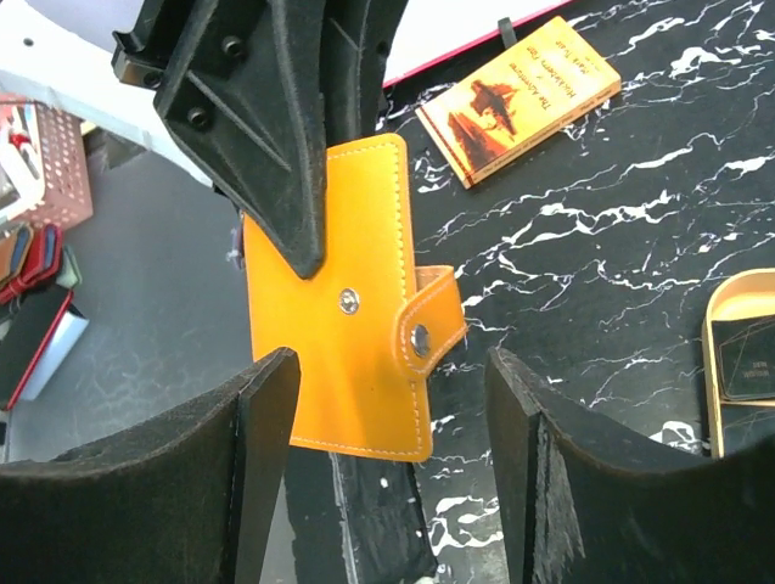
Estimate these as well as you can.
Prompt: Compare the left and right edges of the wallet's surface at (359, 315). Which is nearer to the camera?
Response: right

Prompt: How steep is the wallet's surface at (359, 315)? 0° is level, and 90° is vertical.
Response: 27°

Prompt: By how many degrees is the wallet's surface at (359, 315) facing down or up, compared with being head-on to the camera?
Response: 6° down

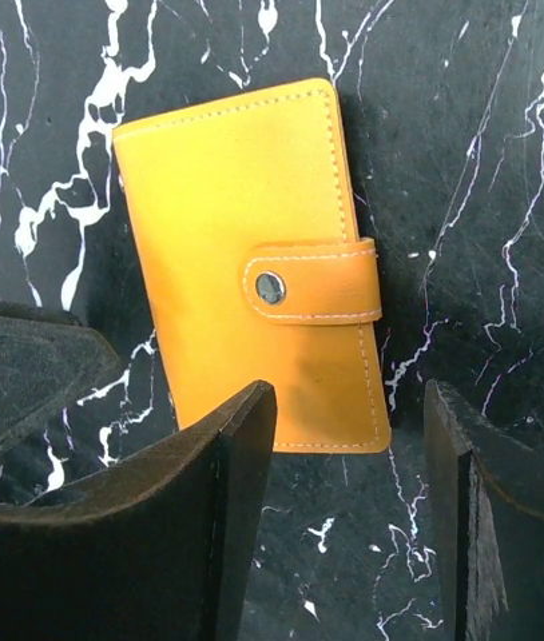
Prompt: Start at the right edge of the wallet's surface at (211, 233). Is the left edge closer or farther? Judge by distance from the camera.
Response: farther

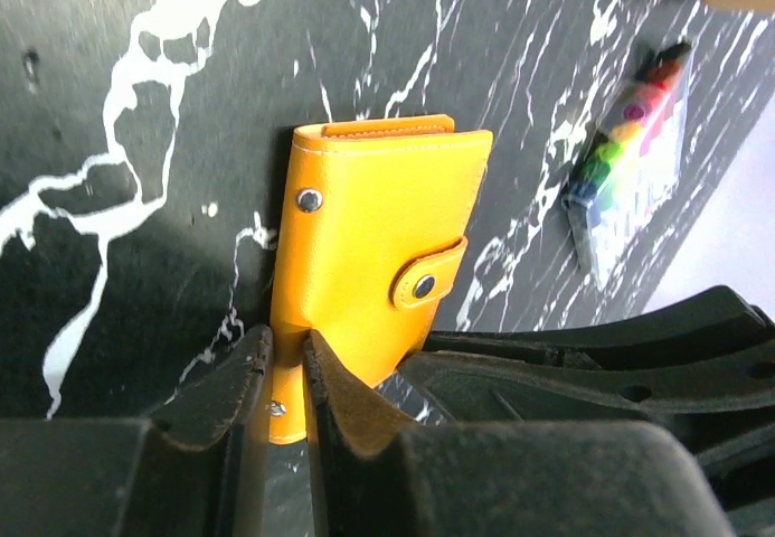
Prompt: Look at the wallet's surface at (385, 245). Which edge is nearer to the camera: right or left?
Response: left

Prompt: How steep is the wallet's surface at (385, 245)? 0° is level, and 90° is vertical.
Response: 5°

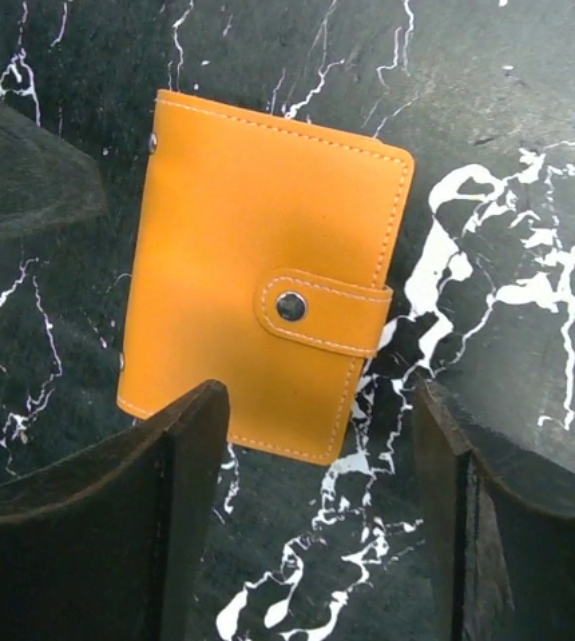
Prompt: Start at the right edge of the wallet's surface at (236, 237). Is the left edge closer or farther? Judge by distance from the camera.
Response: farther

